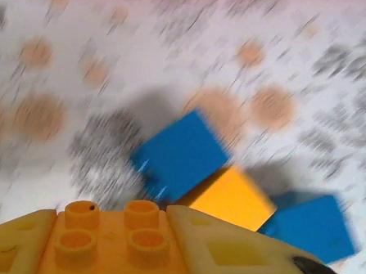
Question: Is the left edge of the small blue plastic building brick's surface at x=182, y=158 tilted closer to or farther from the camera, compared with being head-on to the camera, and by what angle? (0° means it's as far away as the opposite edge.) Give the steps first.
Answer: Normal (right, down, forward): [0.33, -0.10, -0.94]
Result: 19° closer to the camera

